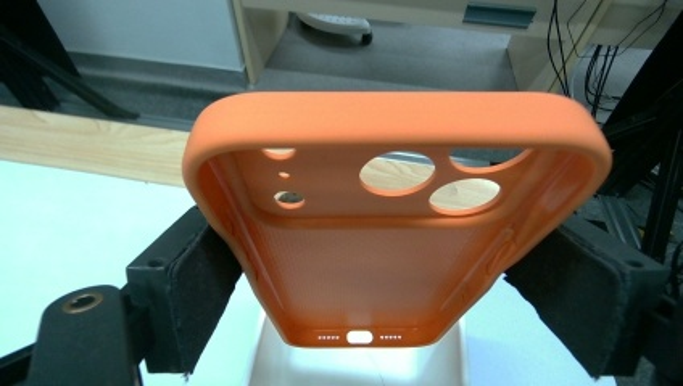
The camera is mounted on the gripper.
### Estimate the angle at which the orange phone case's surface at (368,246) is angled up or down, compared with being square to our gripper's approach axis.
Down by 33°

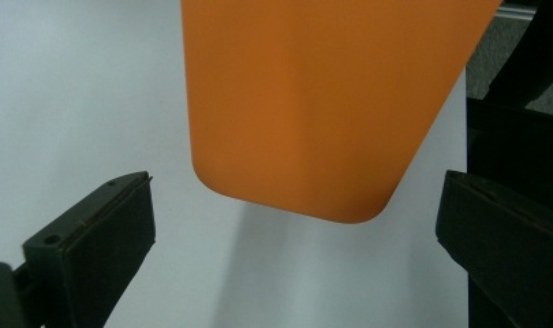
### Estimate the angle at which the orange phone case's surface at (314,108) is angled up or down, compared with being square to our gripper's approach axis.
Down by 21°

